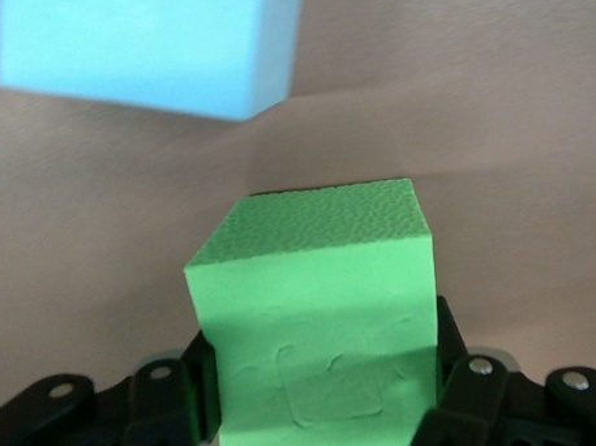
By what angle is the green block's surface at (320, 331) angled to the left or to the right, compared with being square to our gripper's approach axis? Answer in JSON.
{"direction": "none", "degrees": 0}
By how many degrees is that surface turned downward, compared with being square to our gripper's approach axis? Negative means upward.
4
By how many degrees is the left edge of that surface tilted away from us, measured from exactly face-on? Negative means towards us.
4
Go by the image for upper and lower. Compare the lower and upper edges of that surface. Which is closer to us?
the upper edge
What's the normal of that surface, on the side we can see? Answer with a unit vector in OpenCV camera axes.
x=-0.11, y=0.35, z=-0.93
